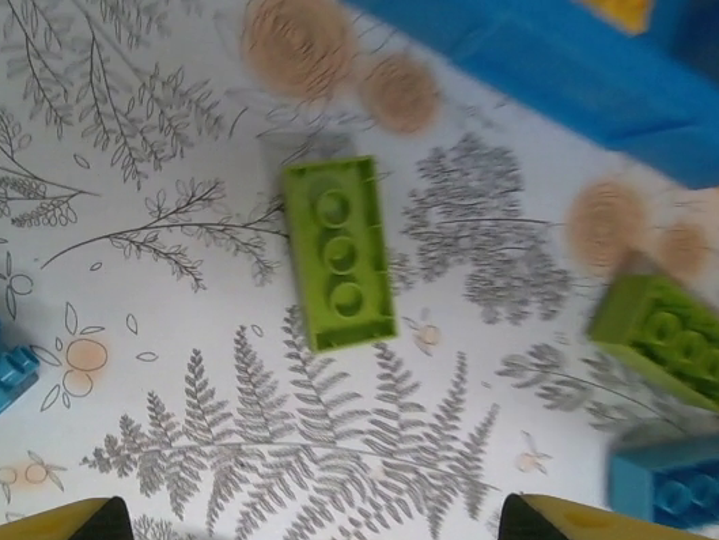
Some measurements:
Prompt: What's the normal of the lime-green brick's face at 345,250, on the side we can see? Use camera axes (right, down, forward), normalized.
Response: x=0.34, y=0.04, z=-0.94

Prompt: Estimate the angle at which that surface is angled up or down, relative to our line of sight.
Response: down by 1°

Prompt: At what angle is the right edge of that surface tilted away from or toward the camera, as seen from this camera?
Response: away from the camera by 18°

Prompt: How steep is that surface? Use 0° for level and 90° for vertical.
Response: 2°

